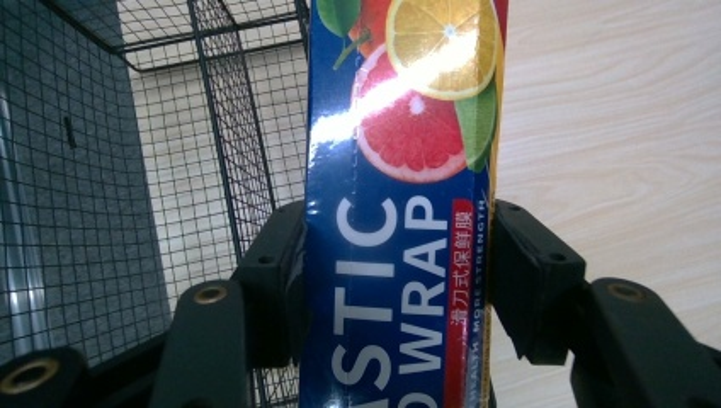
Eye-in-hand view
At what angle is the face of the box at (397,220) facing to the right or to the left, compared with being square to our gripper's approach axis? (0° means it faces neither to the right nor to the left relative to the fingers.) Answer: 6° left
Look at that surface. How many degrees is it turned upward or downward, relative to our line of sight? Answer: 0°
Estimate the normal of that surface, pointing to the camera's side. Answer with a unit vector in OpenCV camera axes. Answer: (-0.10, -0.04, -0.99)
